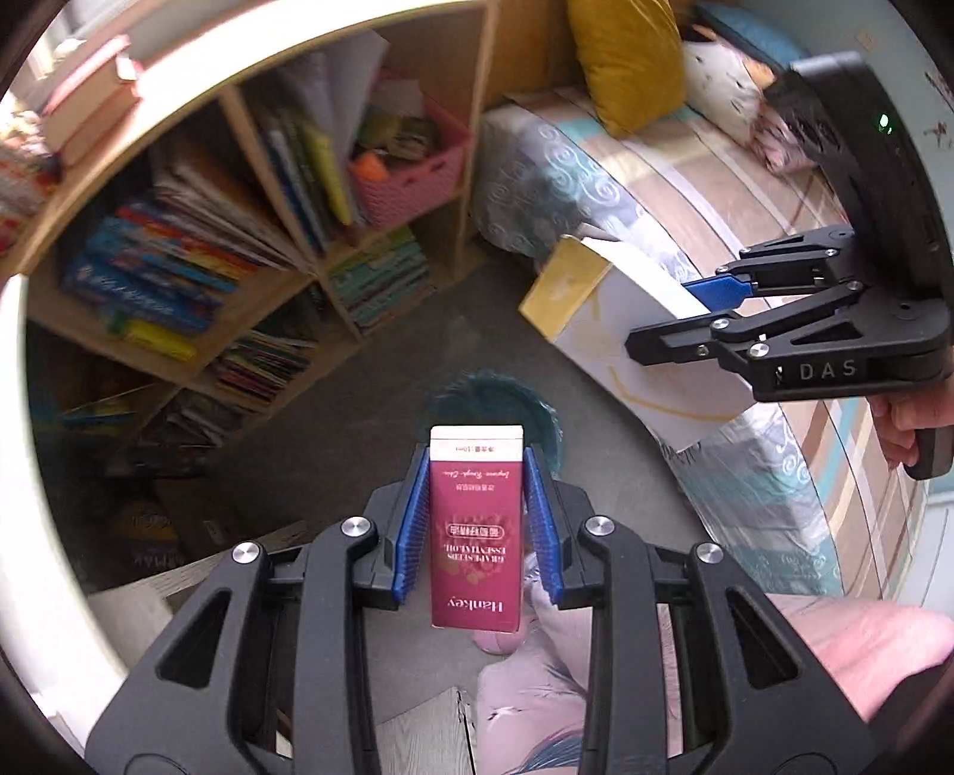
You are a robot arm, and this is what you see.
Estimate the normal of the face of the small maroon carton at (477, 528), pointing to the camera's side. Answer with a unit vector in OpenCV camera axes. (-0.17, -0.23, -0.96)
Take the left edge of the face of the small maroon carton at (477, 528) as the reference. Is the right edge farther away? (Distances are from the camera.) No.
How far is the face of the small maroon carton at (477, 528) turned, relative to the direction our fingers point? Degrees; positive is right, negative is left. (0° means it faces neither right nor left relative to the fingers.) -12
